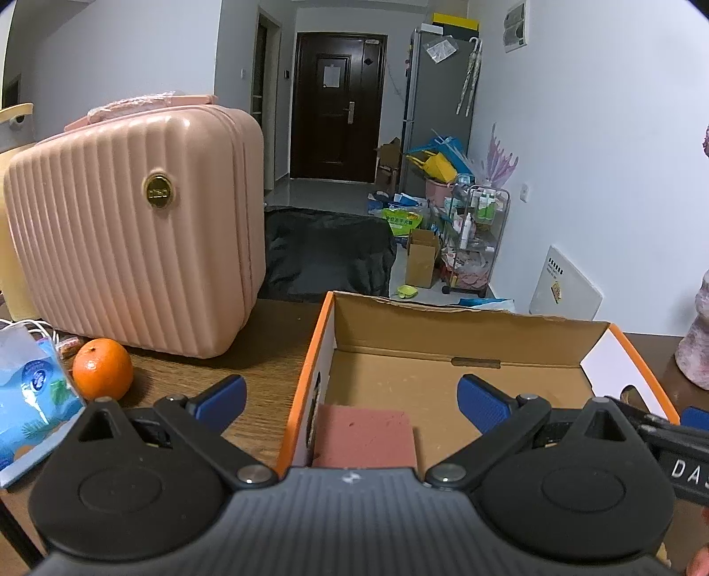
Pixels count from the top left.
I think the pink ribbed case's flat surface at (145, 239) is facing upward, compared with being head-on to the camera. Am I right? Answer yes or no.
no
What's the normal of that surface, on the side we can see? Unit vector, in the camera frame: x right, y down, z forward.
(-0.02, 0.50, -0.87)
